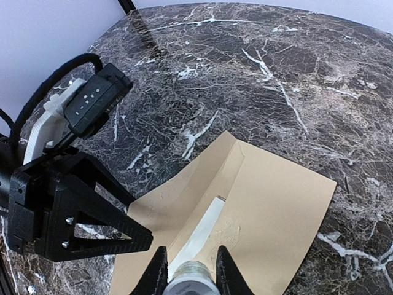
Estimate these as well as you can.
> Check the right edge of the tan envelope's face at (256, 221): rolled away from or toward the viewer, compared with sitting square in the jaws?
Toward.
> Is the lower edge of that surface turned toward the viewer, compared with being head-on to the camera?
Yes.
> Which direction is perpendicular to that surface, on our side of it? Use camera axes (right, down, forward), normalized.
x=-0.28, y=-0.48, z=-0.83
